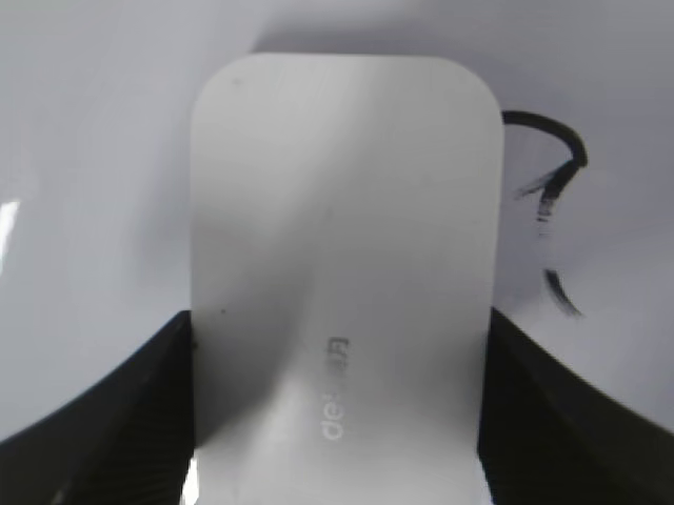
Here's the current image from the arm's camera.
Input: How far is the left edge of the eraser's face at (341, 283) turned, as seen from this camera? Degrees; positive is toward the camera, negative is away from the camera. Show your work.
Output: Normal (right, down, forward): (-0.08, 0.15, -0.99)
Result: -4
